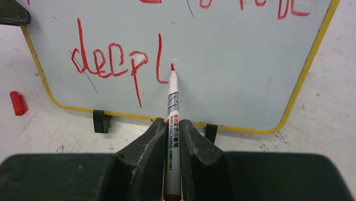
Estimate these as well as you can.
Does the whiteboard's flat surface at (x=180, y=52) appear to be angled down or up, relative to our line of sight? down
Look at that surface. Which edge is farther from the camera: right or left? the left edge
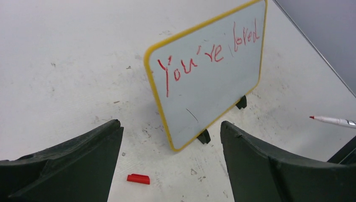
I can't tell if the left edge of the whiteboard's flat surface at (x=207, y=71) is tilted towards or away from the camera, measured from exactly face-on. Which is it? towards the camera
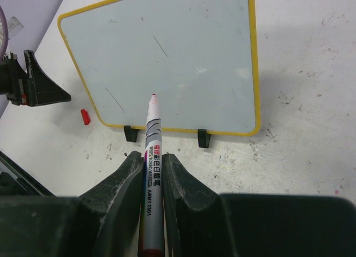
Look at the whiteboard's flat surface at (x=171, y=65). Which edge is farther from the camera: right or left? the left edge
